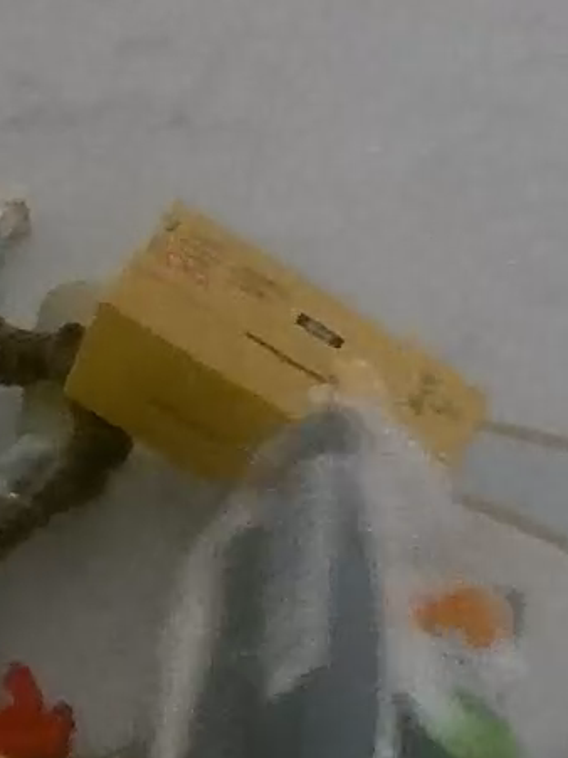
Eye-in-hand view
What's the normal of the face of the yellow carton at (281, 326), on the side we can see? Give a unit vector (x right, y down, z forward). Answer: x=0.31, y=-0.54, z=-0.78
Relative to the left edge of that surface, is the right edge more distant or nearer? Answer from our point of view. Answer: more distant
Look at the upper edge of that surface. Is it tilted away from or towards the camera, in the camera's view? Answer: away
